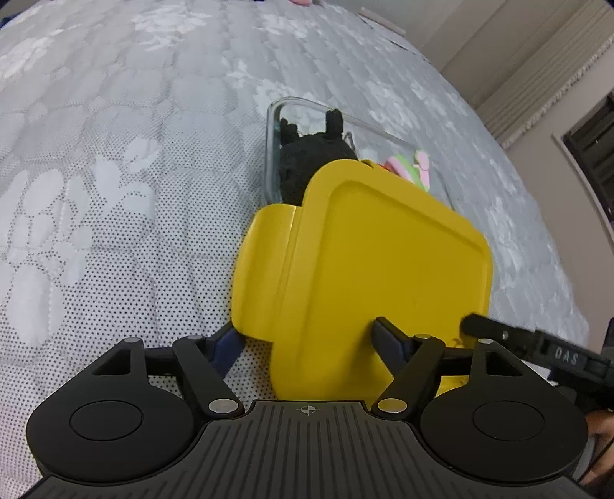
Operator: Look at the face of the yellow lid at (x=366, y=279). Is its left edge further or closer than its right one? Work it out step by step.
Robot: Normal (right, down, forward): (0.43, -0.06, -0.90)
Result: Closer.
